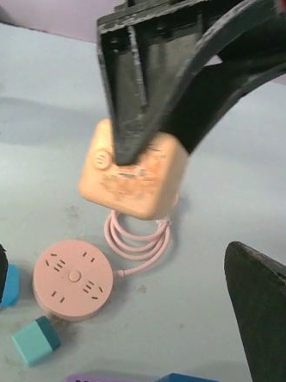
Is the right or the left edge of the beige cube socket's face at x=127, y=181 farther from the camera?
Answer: left
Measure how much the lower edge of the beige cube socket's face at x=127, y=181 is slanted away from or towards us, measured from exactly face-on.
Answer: towards by 4 deg
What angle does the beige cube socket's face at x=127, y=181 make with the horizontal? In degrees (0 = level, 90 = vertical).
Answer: 44 deg
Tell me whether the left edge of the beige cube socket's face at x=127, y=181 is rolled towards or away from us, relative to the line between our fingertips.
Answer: away
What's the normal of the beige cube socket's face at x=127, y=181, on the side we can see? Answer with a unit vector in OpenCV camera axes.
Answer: x=-0.25, y=-0.04, z=-0.97
